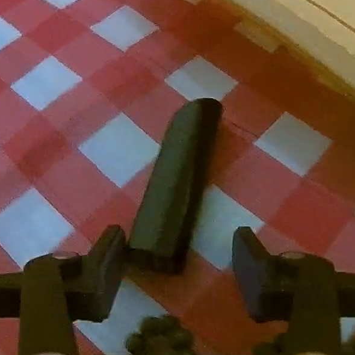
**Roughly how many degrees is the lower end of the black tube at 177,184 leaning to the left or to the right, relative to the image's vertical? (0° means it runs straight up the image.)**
16 deg to the left

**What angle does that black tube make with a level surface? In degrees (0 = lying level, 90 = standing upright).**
3 deg

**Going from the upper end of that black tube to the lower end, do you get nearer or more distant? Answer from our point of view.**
nearer

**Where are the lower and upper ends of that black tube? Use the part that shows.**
152,272 and 202,96

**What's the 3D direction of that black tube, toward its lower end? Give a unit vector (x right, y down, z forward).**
(-0.24, 0.82, -0.52)

